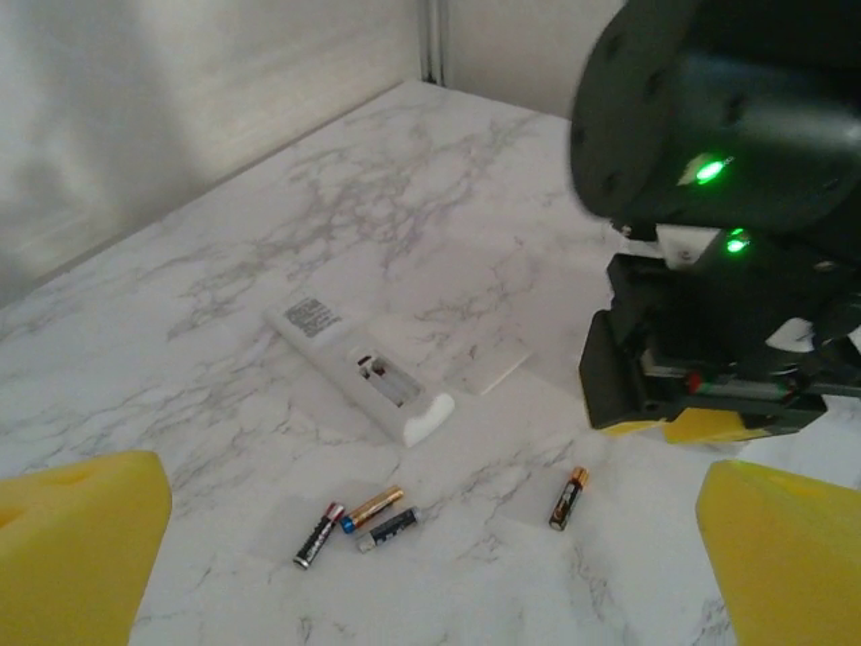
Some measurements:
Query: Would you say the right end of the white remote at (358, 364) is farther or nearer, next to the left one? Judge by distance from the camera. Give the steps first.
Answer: Ends: right (436, 432); left (279, 295)
Axis, left to right (right, down, forward): x=0.68, y=0.48, z=-0.55
Result: nearer
